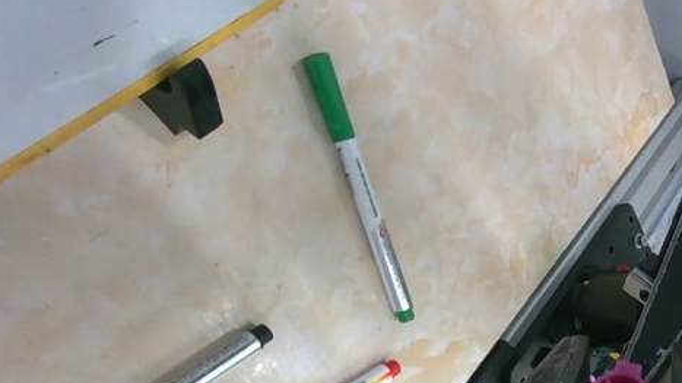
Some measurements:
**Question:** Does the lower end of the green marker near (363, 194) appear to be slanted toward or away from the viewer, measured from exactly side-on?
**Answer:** Away

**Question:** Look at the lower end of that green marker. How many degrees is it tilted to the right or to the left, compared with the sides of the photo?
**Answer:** 19 degrees right

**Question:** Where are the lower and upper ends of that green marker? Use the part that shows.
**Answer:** (407, 322) and (315, 54)

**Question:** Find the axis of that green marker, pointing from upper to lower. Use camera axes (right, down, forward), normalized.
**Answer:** x=0.29, y=0.95, z=0.13

